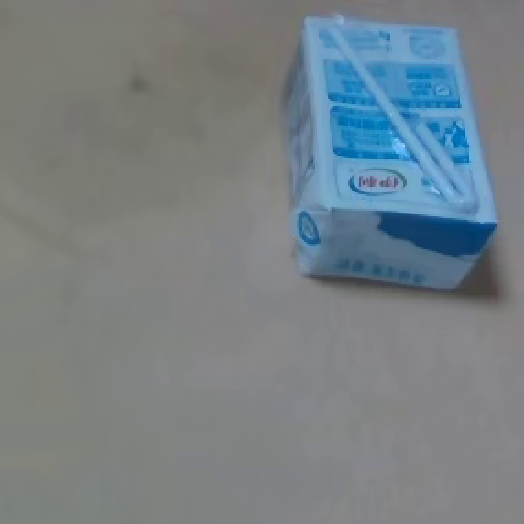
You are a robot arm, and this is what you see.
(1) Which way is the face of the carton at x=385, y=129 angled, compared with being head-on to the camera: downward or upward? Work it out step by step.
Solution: Normal (right, down, forward): x=0.21, y=-0.60, z=-0.78
Result: Up.
